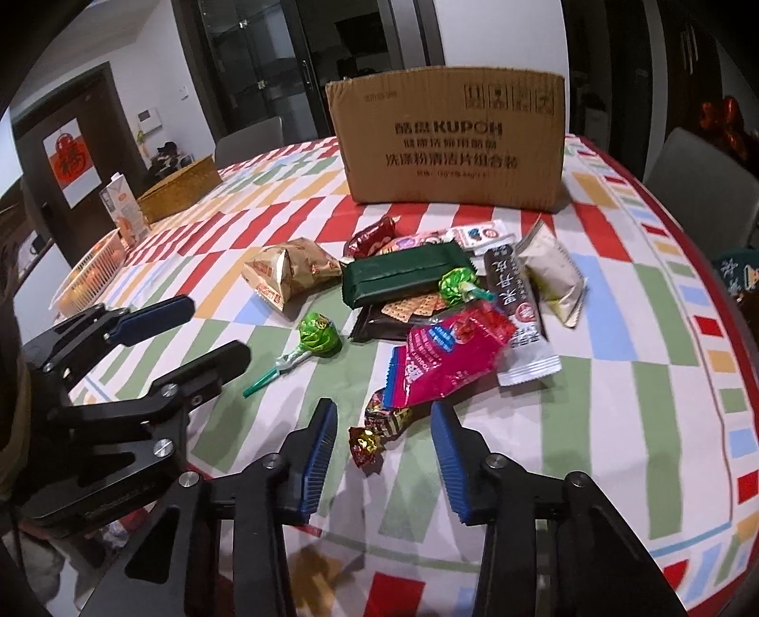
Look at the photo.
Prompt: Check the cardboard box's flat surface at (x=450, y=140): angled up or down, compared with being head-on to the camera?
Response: Down

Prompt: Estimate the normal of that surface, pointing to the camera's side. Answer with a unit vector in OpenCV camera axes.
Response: [-0.30, 0.73, -0.61]

